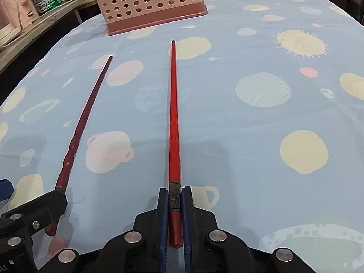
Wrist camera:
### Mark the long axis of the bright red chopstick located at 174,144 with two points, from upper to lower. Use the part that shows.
173,40 and 175,247

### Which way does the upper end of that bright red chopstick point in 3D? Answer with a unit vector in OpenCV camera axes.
(-0.03, -0.75, 0.66)

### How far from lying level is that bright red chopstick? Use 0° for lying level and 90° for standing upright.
1°.

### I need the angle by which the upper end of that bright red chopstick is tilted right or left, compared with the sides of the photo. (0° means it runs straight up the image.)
Left by 1°.

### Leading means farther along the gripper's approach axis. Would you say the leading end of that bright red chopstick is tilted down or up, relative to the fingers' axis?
Up.

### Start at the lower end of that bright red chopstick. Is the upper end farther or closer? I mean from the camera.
Farther.

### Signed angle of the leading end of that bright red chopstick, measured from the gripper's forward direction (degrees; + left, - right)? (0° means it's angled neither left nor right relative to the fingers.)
1

